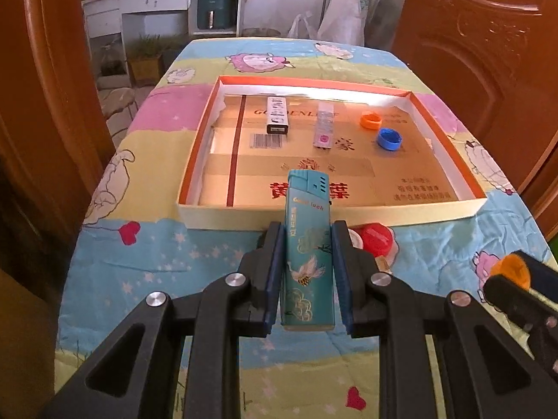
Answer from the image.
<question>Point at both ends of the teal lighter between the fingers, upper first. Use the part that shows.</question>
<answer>(308,169) and (308,330)</answer>
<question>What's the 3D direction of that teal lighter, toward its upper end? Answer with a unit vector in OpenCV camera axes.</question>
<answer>[0.06, -0.90, 0.44]</answer>
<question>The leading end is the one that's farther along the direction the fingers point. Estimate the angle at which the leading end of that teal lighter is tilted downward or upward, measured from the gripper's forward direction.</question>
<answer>Upward by 38°.</answer>
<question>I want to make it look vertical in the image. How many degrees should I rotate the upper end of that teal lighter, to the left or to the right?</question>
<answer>0°.</answer>
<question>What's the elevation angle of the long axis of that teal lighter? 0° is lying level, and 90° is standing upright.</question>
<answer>10°.</answer>
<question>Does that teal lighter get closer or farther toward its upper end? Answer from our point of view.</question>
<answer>Farther.</answer>
